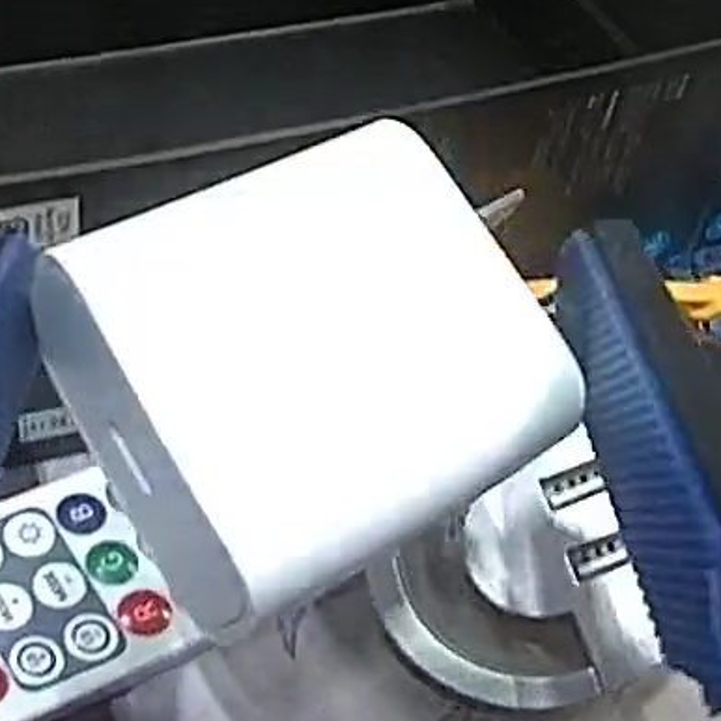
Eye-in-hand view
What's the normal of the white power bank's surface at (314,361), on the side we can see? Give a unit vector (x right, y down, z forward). x=0.28, y=-0.31, z=-0.91
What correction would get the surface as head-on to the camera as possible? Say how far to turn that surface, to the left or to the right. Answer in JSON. {"turn": "left", "degrees": 15}
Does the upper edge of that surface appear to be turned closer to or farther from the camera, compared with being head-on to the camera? Farther
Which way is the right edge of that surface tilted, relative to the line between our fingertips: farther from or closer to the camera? Farther
